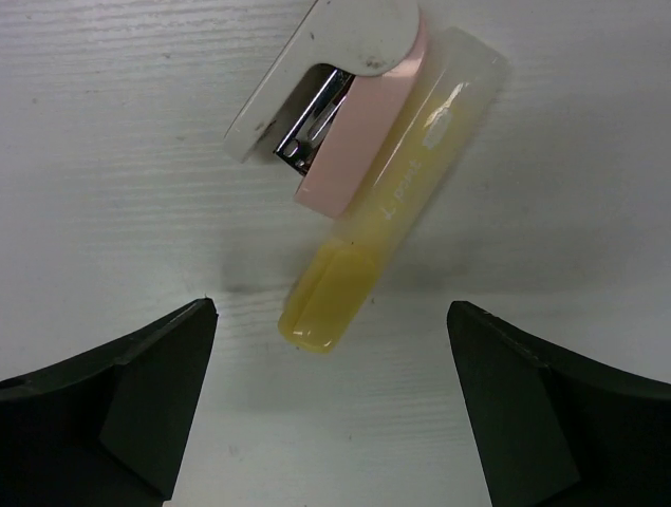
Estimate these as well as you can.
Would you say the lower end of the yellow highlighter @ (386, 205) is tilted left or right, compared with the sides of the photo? left
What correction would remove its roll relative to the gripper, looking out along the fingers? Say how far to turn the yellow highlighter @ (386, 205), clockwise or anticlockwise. turn it 34 deg anticlockwise
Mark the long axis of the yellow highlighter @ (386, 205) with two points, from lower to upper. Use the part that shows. (298, 347) and (486, 44)
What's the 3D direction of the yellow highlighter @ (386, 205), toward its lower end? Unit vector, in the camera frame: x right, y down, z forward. (-0.50, 0.82, 0.27)
